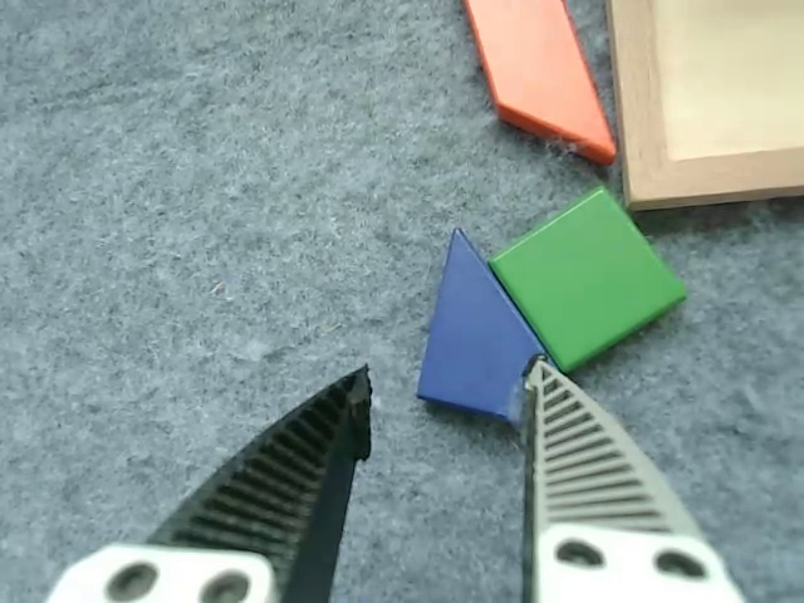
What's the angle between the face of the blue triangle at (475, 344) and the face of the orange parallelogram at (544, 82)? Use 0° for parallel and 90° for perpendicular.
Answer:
4 degrees.
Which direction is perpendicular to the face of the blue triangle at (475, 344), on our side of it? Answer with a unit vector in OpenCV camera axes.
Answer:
x=-0.26, y=-0.15, z=-0.96
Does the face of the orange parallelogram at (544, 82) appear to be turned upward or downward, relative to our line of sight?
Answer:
Up.
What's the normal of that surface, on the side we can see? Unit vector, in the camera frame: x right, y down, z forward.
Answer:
x=-0.20, y=-0.16, z=-0.97
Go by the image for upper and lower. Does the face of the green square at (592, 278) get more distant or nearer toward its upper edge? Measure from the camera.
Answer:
More distant.
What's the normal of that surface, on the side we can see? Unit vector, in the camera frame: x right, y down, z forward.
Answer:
x=-0.21, y=-0.16, z=-0.96
